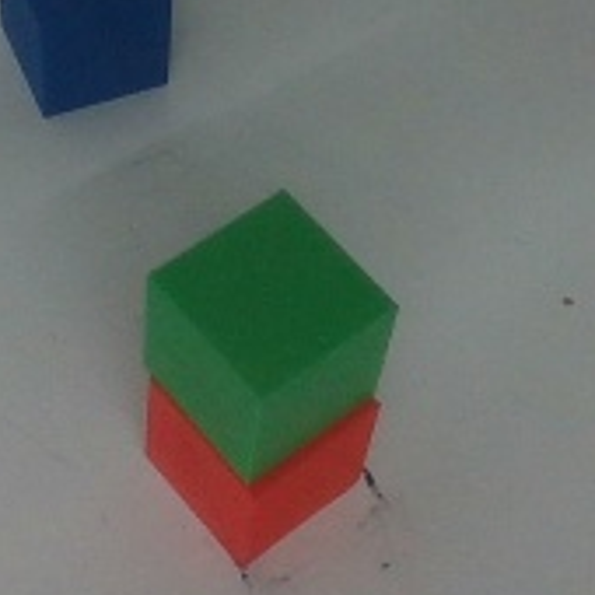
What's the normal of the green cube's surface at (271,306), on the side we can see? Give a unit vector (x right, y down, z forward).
[0.07, -0.49, -0.87]
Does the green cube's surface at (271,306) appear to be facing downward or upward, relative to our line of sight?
Upward
